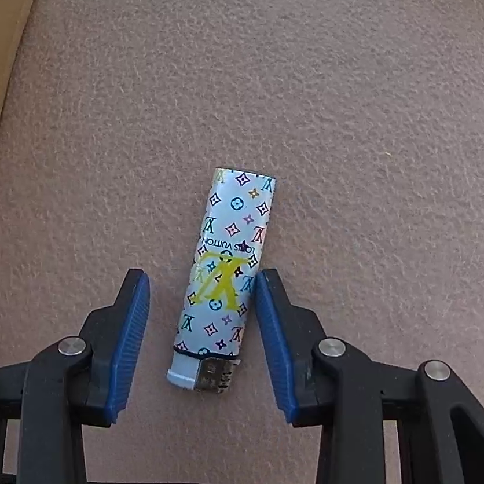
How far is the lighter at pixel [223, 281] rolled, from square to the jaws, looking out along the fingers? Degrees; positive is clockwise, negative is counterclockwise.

15

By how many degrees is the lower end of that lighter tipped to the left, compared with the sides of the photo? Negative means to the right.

14

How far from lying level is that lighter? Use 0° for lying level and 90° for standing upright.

2 deg

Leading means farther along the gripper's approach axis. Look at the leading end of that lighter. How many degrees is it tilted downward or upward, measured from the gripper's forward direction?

up by 64 deg

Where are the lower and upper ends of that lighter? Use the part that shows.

[194, 390] and [249, 171]

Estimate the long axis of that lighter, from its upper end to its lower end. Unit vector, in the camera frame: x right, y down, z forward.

(-0.23, 0.97, -0.06)

